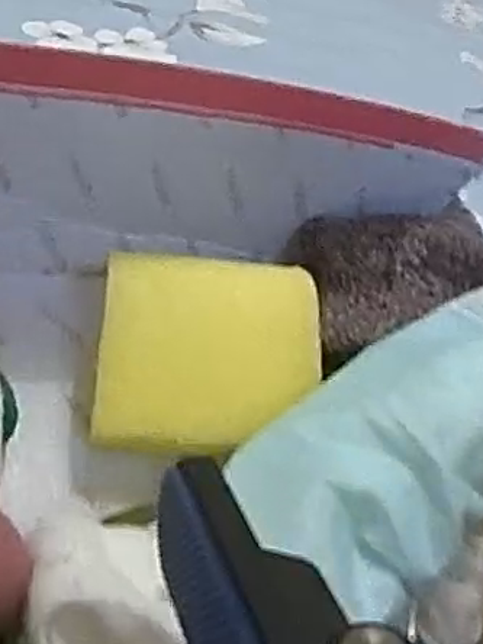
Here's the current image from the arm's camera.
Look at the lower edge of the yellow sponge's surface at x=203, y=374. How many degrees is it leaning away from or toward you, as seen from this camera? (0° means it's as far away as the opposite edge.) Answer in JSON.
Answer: {"direction": "toward", "degrees": 31}
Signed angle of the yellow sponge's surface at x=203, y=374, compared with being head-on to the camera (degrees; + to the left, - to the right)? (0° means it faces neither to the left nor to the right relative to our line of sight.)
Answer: -2
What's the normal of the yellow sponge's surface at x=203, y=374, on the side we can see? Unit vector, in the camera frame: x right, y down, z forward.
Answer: x=0.06, y=-0.57, z=-0.82
